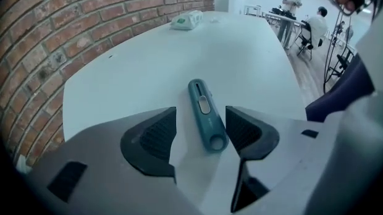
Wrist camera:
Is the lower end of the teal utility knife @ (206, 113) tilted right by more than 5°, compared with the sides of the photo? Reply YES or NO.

YES

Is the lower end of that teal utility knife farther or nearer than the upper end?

Nearer.

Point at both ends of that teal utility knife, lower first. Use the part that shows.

(220, 151) and (194, 79)

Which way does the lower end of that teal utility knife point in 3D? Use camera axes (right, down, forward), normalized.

(0.23, 0.89, -0.40)

